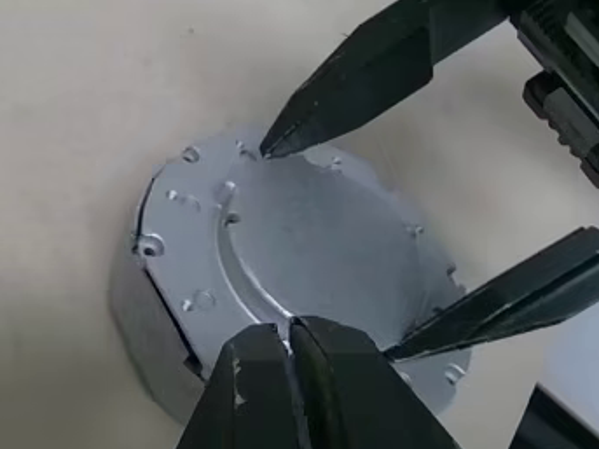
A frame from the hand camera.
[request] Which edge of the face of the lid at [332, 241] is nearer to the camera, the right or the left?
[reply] Left.
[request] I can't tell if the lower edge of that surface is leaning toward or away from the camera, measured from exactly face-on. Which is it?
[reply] Toward.
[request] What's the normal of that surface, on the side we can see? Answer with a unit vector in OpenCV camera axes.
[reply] (0.48, -0.58, -0.66)
